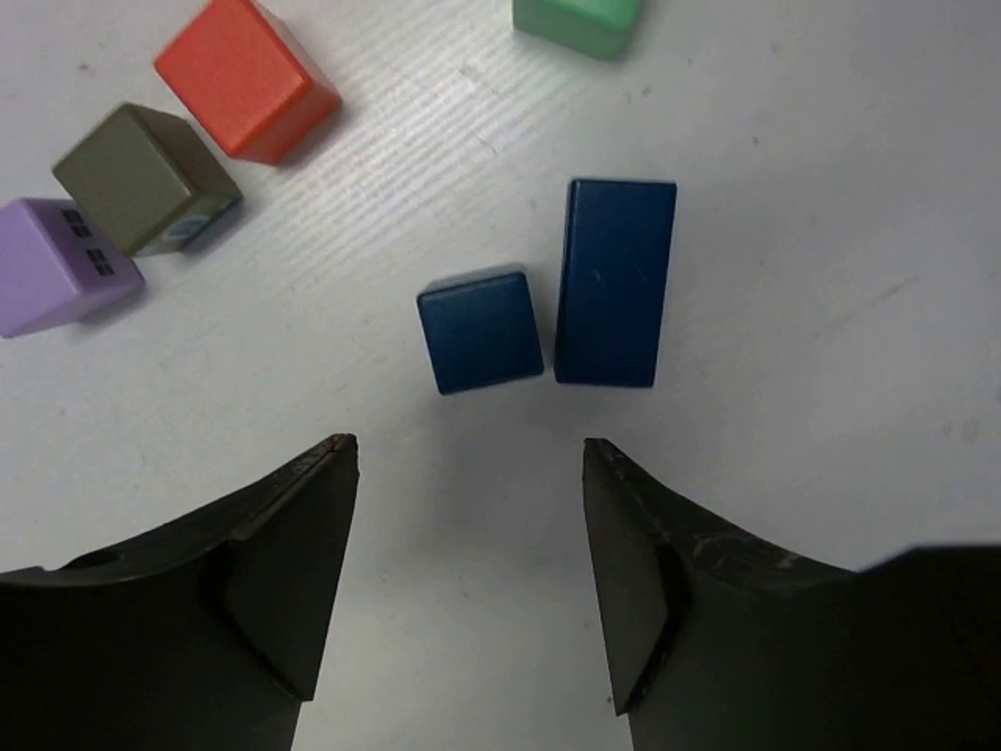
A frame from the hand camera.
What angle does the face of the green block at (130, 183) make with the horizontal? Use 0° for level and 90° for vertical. 1 degree
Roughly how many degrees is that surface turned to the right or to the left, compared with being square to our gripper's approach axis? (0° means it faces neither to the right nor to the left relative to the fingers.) left by 1 degree
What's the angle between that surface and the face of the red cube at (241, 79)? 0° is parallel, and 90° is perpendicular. 1 degree
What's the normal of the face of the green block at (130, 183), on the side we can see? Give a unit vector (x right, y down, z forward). (-0.01, 0.25, -0.97)
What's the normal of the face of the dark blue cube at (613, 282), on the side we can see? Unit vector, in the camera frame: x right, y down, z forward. (-0.04, 0.27, -0.96)
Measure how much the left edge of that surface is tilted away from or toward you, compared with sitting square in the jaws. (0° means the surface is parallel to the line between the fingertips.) away by 3 degrees
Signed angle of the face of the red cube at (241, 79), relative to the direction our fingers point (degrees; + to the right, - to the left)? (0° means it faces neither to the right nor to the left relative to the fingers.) 0
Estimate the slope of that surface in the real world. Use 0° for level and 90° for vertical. 1 degree
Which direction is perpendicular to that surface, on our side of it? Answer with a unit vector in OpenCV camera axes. (0.00, 0.26, -0.96)
